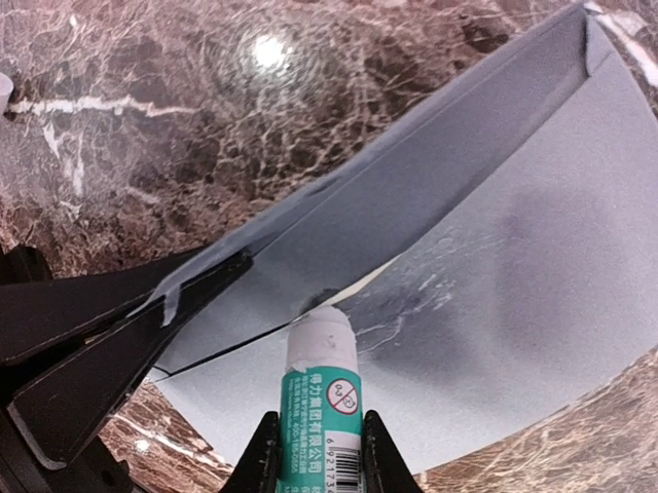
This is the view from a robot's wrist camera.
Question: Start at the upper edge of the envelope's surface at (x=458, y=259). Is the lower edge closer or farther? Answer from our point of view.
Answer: Farther.

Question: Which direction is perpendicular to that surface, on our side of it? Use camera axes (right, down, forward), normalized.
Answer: x=-0.21, y=0.28, z=-0.94

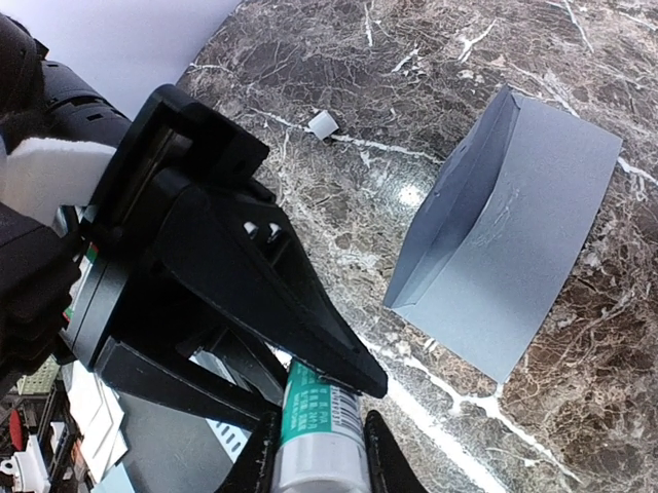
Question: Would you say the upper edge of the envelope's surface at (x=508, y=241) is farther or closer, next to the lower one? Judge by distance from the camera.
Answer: Farther.

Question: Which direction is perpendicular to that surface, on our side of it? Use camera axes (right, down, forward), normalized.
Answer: x=-0.47, y=-0.20, z=-0.86

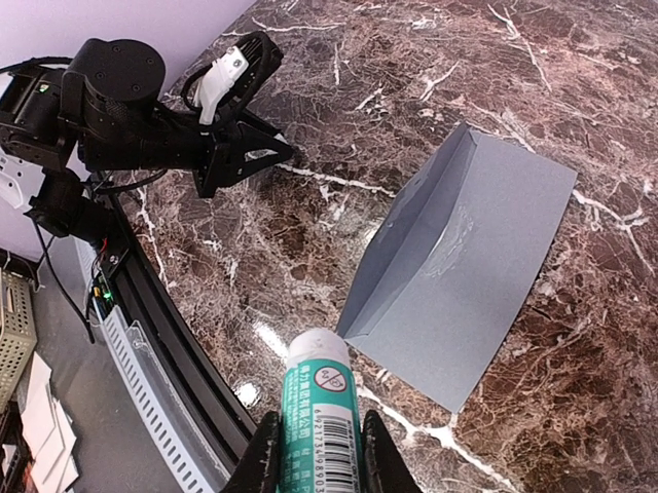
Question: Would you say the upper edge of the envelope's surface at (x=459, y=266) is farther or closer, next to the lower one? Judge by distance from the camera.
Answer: Farther.

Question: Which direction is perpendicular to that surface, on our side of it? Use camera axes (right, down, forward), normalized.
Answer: x=-0.39, y=-0.33, z=-0.86

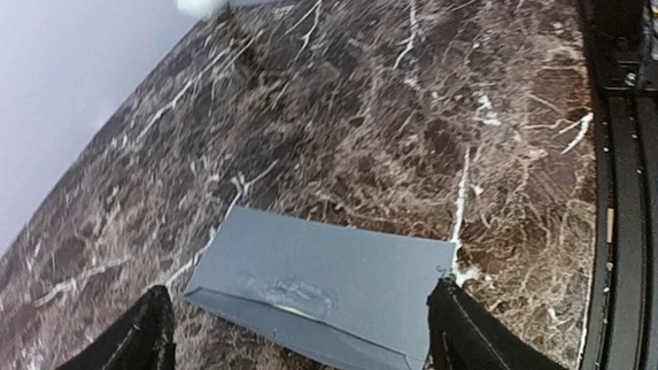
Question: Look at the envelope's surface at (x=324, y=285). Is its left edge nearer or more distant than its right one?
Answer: More distant.

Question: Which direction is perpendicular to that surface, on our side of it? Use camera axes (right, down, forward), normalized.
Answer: x=-0.31, y=-0.57, z=-0.76

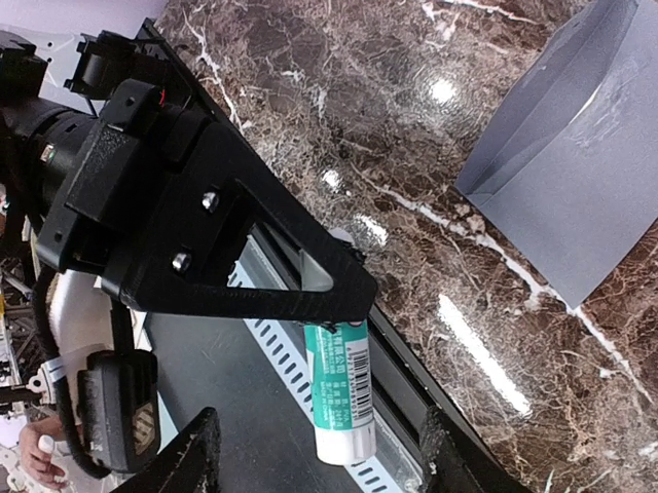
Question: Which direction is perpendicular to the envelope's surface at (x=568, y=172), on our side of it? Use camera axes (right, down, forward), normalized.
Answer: x=-0.54, y=0.02, z=-0.84

